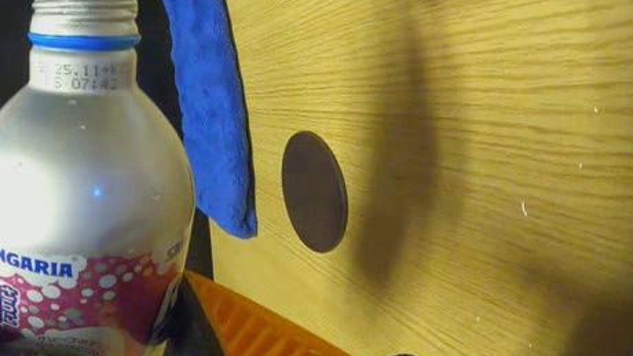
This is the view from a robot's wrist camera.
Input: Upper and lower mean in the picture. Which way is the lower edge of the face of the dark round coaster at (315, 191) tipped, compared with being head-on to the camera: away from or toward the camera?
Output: away from the camera
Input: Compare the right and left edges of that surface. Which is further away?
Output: the left edge
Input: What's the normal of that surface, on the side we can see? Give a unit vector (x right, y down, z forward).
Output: [-0.81, 0.22, -0.54]
